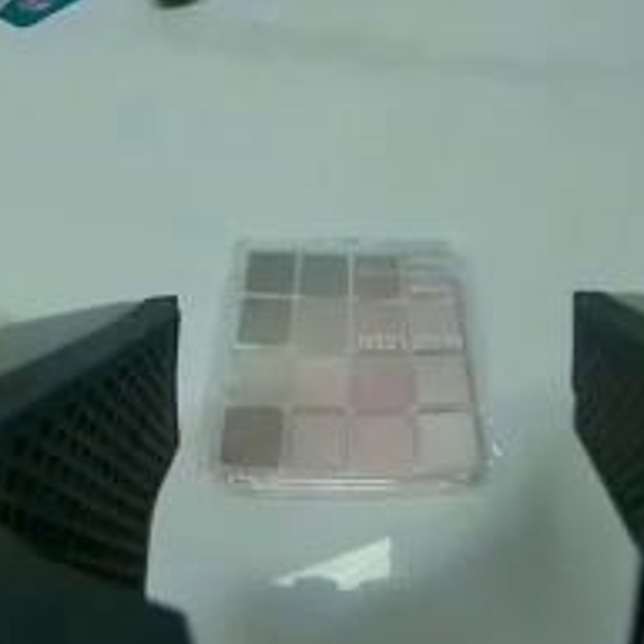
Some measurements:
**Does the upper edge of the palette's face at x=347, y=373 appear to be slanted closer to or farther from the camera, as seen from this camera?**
farther

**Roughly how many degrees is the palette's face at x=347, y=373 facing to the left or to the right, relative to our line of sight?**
2° right

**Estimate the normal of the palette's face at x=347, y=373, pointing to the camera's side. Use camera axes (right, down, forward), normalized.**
[0.01, -0.43, -0.90]

